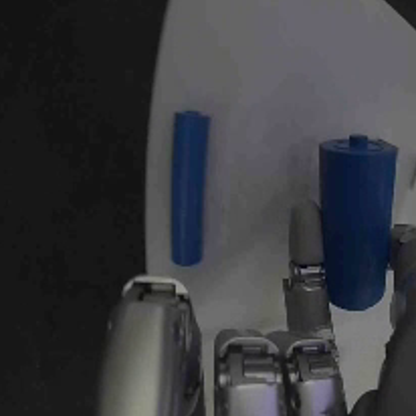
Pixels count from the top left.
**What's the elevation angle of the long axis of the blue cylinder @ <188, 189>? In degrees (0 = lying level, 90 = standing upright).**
5 deg

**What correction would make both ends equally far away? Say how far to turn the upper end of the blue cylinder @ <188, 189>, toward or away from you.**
Turn it 9 deg away from me

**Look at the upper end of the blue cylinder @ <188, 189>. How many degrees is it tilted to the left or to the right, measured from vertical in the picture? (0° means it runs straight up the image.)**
2 deg right

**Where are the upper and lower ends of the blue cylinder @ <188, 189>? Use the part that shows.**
<193, 111> and <187, 265>

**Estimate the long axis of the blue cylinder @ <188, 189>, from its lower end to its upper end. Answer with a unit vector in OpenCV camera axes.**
[0.04, -0.98, -0.20]

